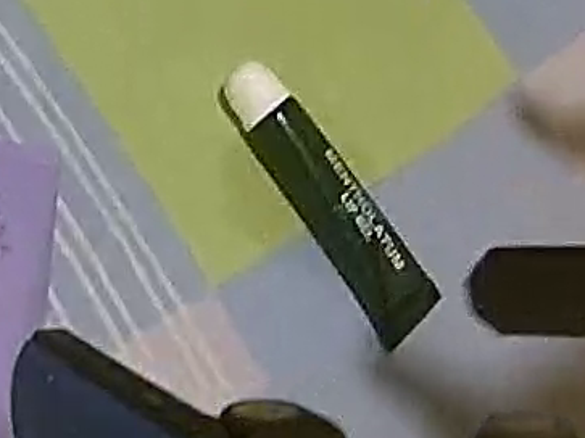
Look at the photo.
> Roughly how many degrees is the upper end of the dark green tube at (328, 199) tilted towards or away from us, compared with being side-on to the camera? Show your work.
Ends: upper (234, 69); lower (415, 332)
Axis, lower to upper (right, down, forward): [-0.59, -0.80, 0.08]
Result: 4 degrees away
